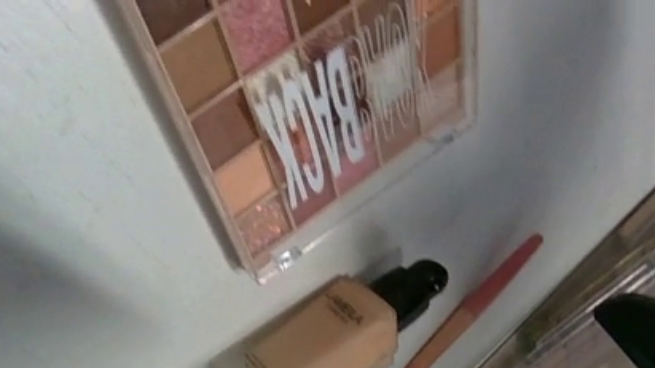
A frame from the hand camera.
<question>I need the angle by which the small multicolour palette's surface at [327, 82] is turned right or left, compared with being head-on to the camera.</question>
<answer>right by 40 degrees</answer>
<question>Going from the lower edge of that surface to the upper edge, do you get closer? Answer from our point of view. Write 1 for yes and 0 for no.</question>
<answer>1</answer>
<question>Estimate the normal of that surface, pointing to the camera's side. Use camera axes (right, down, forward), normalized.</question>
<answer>(0.61, 0.43, -0.66)</answer>
